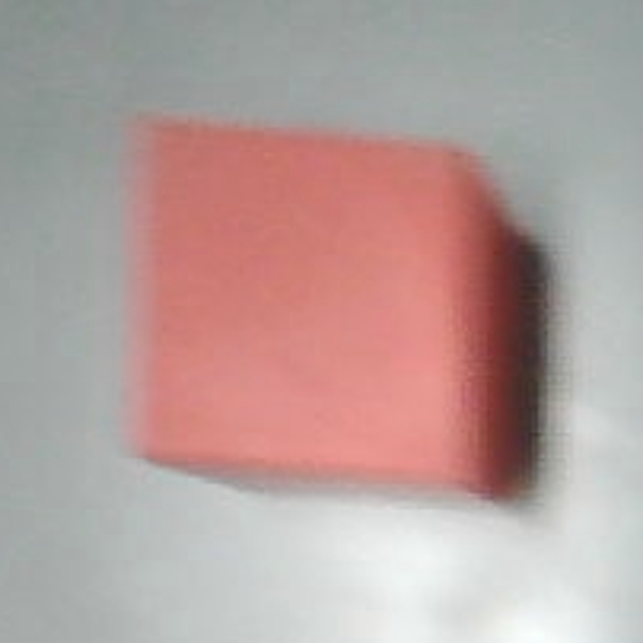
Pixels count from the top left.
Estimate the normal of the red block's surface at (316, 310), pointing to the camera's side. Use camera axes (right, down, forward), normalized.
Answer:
(-0.25, -0.24, -0.94)
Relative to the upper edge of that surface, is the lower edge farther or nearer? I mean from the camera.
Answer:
nearer
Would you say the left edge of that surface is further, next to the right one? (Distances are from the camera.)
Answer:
yes
